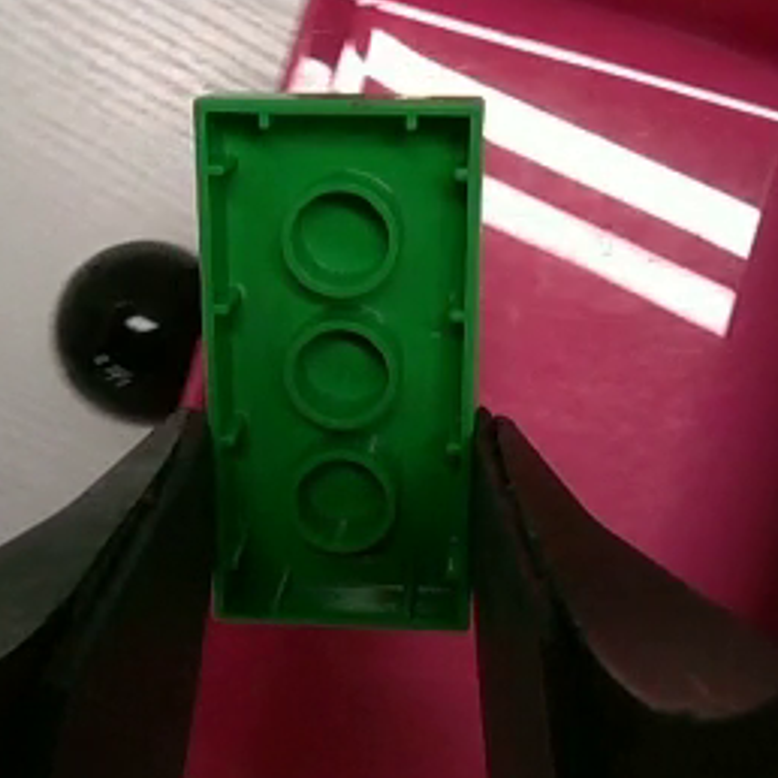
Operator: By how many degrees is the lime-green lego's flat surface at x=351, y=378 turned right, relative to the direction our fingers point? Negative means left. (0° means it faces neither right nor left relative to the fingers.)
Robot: -5
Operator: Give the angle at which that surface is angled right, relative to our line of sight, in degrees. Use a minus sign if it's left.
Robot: -6
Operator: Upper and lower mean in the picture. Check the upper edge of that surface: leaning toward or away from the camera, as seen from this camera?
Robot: Toward
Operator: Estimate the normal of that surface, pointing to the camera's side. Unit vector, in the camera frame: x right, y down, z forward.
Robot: x=-0.08, y=0.24, z=-0.97
